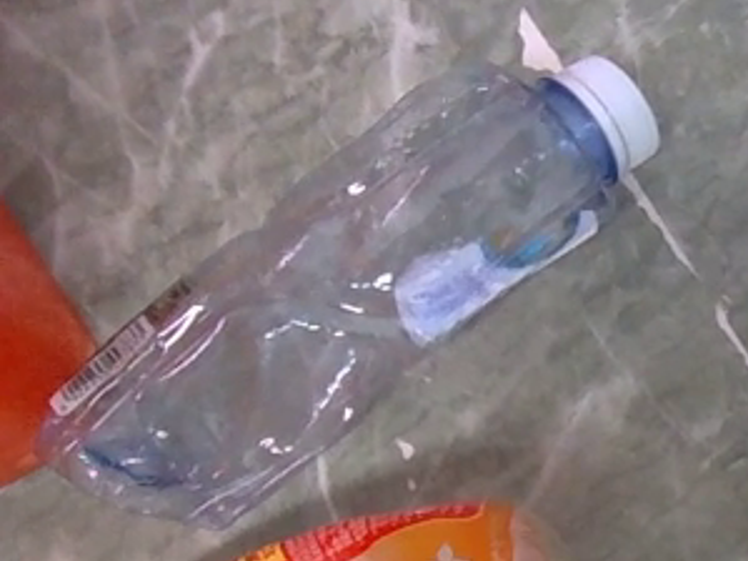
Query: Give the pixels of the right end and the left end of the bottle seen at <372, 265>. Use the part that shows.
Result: <617, 62> and <94, 496>
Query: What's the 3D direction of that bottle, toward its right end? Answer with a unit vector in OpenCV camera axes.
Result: (0.72, -0.69, 0.01)
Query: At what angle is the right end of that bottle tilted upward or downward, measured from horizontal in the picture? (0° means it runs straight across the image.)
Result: 40° up
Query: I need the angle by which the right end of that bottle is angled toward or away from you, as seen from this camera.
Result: 1° away
